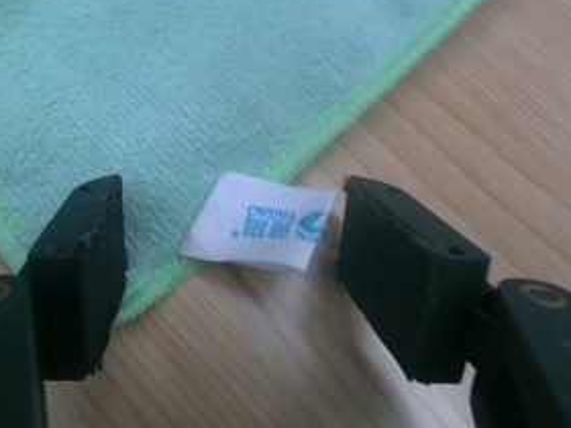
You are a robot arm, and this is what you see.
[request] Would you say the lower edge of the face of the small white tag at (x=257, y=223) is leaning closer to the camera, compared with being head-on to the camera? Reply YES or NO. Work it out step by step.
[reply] Normal (right, down, forward): [0.12, -0.20, -0.97]
Result: YES
